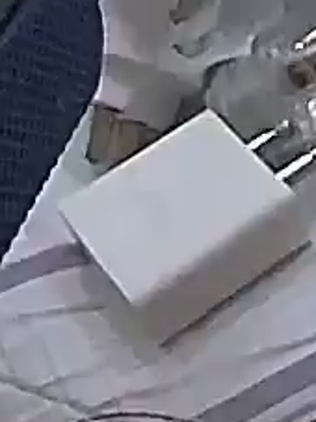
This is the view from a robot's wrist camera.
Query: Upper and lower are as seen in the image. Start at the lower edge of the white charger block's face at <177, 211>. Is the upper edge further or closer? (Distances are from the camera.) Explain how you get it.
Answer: Normal (right, down, forward): (-0.24, -0.52, -0.82)
Result: Further
